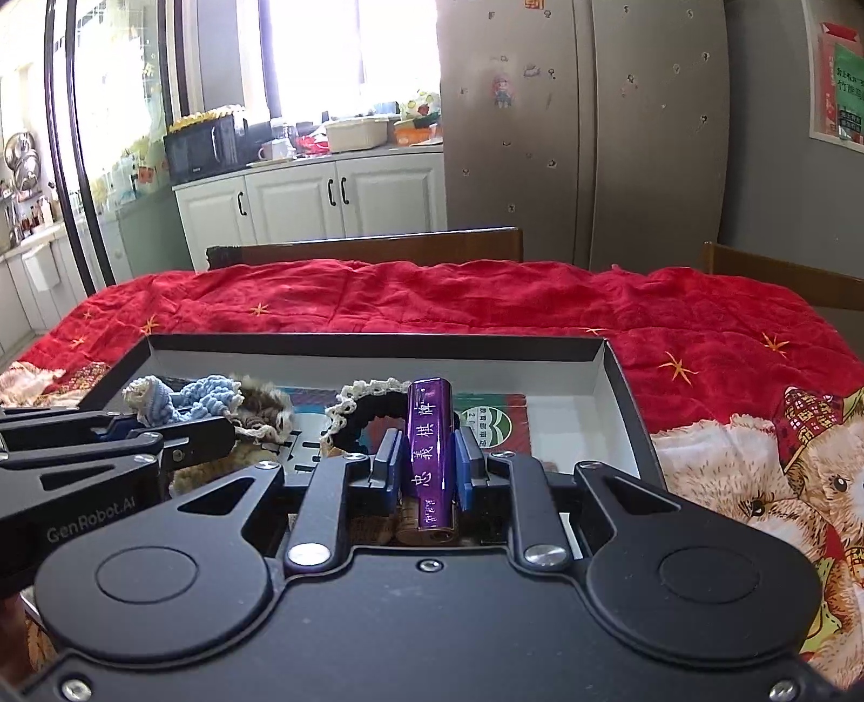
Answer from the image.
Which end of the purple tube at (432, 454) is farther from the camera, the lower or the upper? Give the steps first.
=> Ends: upper (431, 379); lower (432, 529)
Axis, lower to upper (right, down, forward): x=0.00, y=-0.54, z=0.84
Result: the upper end
